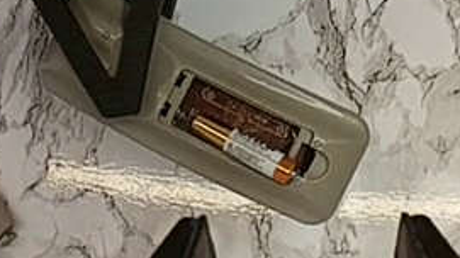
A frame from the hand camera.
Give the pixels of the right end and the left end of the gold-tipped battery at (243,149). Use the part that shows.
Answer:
(296,175) and (191,121)
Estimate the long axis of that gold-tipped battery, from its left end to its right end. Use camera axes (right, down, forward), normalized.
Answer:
(0.88, 0.47, -0.10)
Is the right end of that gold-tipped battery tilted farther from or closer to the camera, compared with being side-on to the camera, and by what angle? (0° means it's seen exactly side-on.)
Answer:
4 deg closer.
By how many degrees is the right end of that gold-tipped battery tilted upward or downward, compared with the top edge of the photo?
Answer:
28 deg down.
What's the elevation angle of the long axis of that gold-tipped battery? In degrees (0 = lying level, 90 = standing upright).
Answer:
8 deg.
